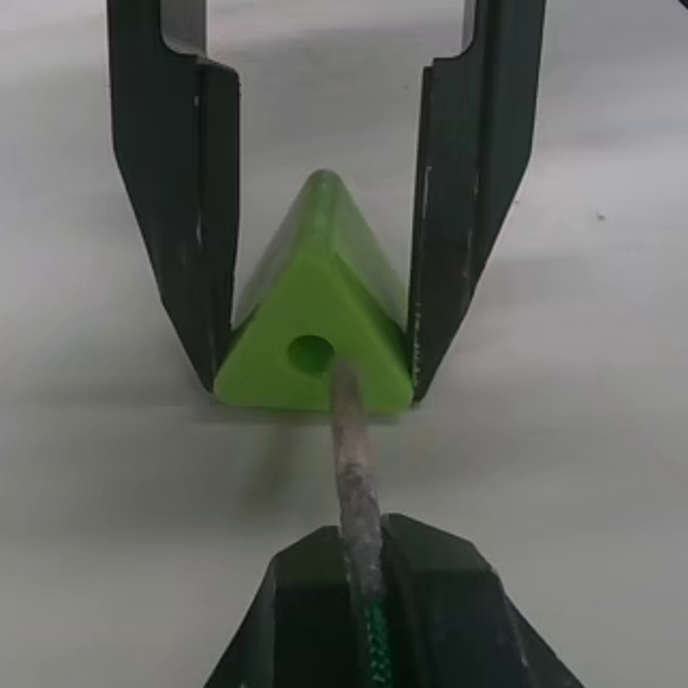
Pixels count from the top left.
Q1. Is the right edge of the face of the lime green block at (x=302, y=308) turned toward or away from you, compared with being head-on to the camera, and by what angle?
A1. 7 deg toward

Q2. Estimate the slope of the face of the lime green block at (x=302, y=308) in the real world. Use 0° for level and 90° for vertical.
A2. 80 deg

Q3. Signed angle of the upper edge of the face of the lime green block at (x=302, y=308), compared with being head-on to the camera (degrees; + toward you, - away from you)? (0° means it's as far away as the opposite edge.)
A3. 30

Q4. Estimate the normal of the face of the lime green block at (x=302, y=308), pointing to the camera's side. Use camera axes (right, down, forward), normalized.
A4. x=-0.06, y=0.53, z=-0.84

